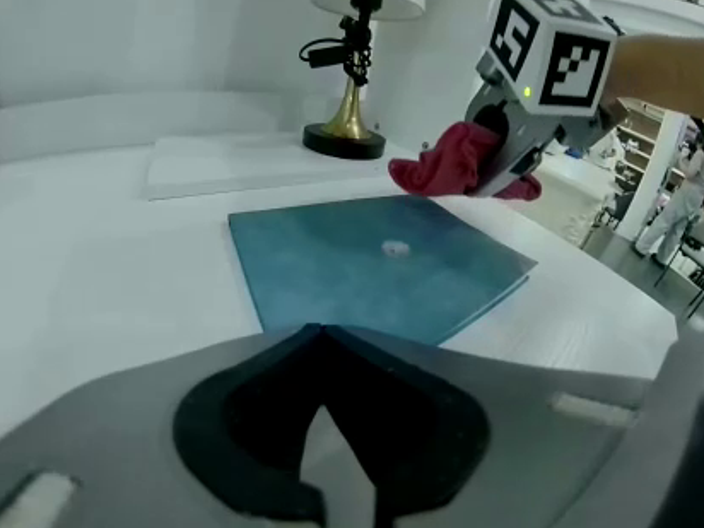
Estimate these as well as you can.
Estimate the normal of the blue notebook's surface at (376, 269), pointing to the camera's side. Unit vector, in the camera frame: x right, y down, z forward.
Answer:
[0.20, -0.75, -0.64]
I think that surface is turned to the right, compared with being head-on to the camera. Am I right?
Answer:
Yep.
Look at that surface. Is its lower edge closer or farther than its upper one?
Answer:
Closer.
